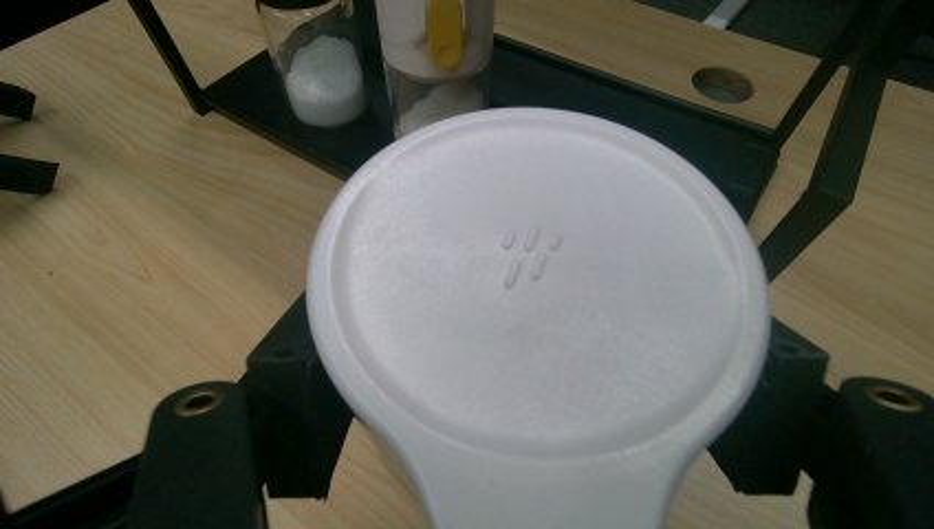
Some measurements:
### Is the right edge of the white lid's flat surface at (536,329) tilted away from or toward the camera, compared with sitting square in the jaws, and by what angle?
2° toward

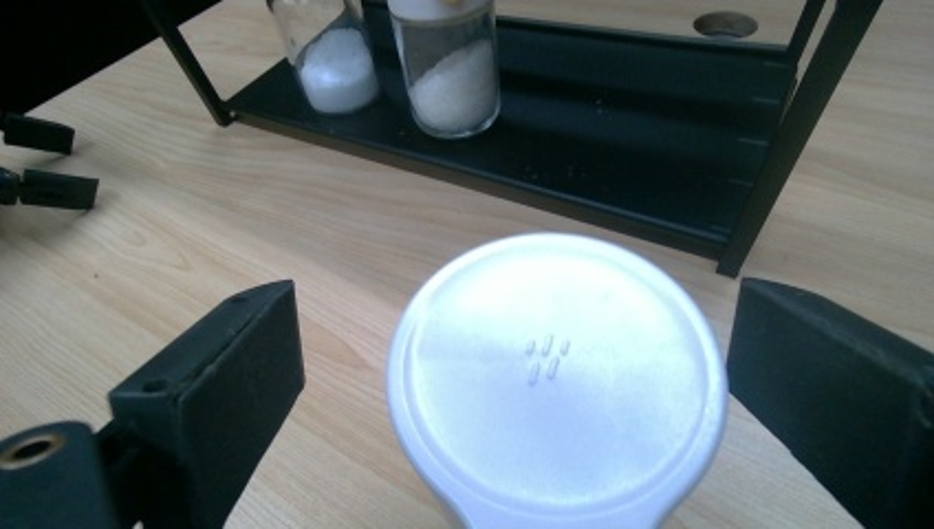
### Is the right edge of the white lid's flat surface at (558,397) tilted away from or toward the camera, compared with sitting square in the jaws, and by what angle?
8° toward

